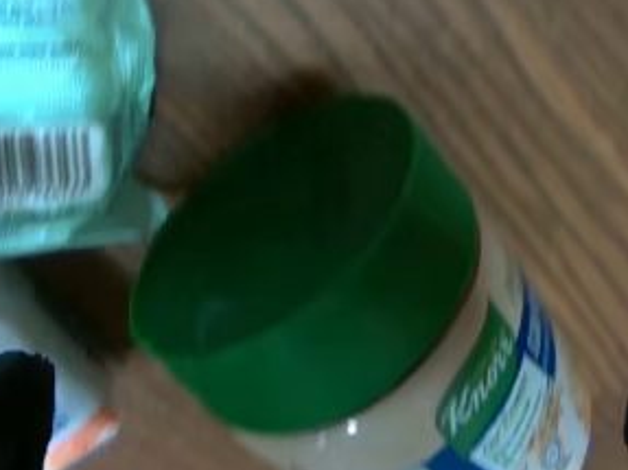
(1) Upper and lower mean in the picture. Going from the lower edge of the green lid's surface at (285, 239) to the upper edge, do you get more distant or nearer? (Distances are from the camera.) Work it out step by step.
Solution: Normal (right, down, forward): x=-0.53, y=-0.59, z=-0.60
Result: more distant
